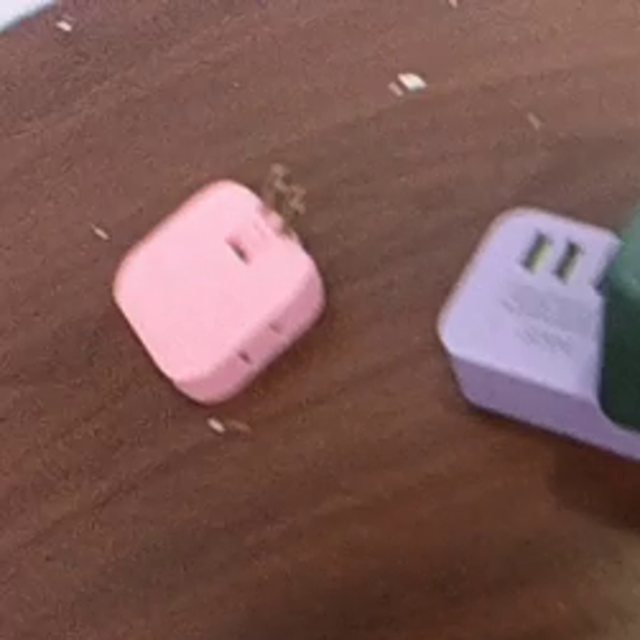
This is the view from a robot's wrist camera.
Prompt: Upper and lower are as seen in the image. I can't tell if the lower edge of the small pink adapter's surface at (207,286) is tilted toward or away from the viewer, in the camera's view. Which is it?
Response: Toward

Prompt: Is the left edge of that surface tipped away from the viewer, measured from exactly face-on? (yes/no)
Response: Yes

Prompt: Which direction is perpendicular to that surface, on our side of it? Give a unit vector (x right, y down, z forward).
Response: x=-0.33, y=-0.51, z=-0.80

